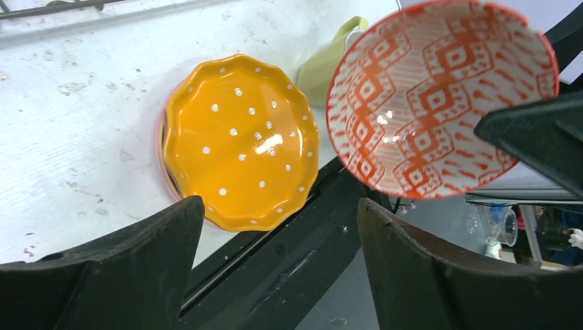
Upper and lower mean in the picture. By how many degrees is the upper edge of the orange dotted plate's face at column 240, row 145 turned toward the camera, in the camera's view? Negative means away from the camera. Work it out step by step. Normal (right, down, forward): (0.62, -0.04, -0.79)
Result: -7
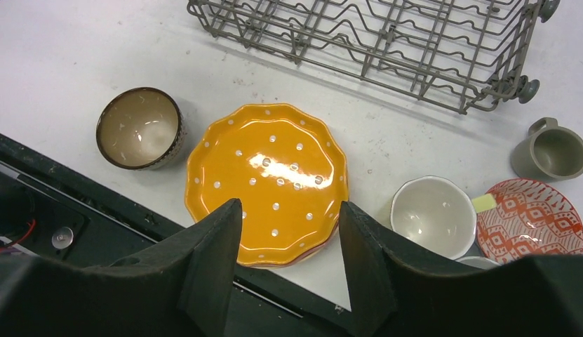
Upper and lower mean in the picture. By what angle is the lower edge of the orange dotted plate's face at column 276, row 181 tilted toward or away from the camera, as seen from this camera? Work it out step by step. Normal (right, down, forward): (-0.08, -0.22, -0.97)
Result: Toward the camera by 11 degrees.
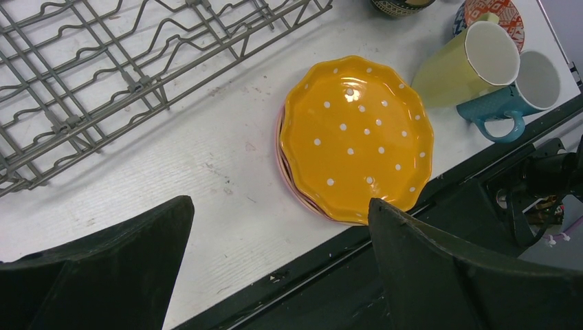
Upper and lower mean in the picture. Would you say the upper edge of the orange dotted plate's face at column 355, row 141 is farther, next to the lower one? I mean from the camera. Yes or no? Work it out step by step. Normal (right, down, forward): (0.29, -0.13, -0.95)
Result: Yes.
